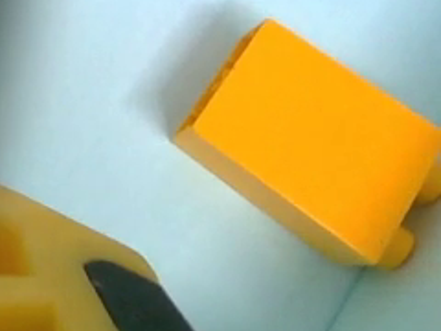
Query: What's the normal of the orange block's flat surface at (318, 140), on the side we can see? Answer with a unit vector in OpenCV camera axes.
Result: x=0.32, y=-0.19, z=-0.93
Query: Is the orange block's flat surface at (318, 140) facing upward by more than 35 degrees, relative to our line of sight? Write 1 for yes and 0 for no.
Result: 0
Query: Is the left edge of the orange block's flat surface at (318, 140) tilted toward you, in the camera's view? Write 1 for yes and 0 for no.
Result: 1
